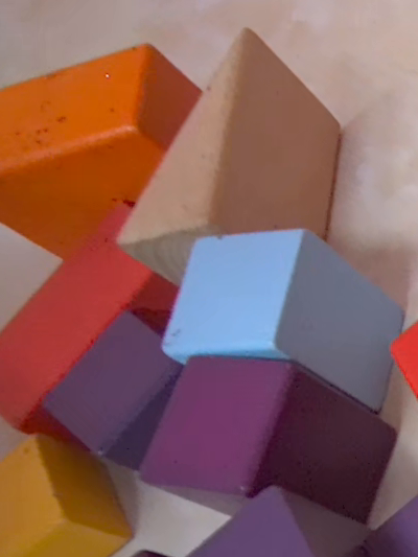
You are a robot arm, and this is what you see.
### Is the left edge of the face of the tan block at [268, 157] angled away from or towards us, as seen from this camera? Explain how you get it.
Normal (right, down, forward): [0.65, -0.27, -0.71]
Result: towards us

